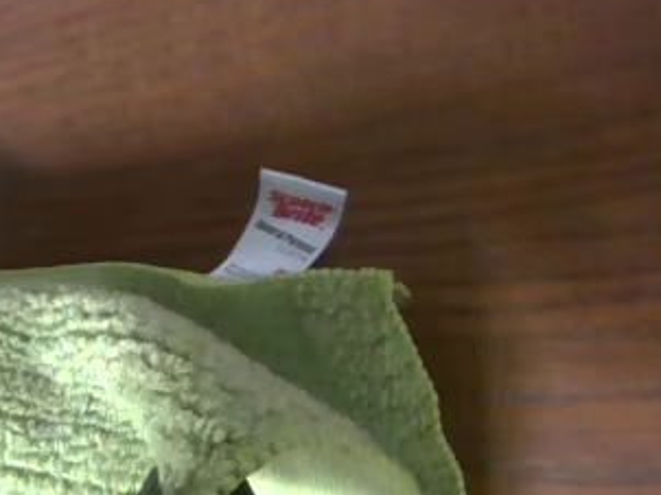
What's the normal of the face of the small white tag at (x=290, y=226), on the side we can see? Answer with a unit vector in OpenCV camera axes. [-0.28, -0.05, -0.96]
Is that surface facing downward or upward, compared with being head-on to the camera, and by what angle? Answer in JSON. {"direction": "up", "degrees": 5}
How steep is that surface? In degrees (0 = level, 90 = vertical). 2°.
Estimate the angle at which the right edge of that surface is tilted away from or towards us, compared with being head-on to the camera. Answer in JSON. {"direction": "towards", "degrees": 19}
